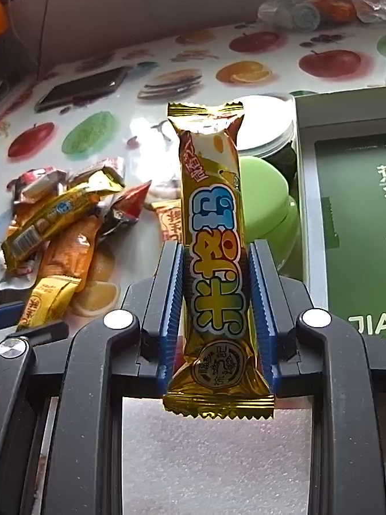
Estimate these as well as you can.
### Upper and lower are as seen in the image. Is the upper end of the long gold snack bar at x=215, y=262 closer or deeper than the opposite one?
deeper

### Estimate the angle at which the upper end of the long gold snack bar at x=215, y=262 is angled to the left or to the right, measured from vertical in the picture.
2° left

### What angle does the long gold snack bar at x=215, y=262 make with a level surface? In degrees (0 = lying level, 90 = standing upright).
18°

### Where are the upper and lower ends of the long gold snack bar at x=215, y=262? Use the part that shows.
x=209, y=101 and x=221, y=420

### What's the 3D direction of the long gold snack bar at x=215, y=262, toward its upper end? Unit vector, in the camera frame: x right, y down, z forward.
[-0.01, -0.95, 0.31]

